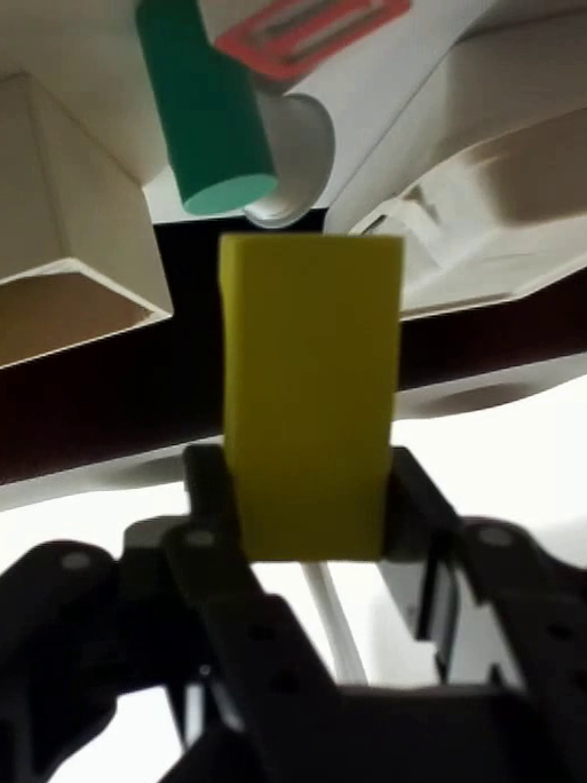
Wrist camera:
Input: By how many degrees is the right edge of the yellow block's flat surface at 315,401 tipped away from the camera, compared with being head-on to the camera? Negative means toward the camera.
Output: 11
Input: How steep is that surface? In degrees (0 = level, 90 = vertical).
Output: 71°
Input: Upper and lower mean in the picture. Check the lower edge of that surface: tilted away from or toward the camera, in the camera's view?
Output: Away
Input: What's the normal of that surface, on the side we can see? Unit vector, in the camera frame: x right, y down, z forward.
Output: (0.16, 0.21, -0.96)
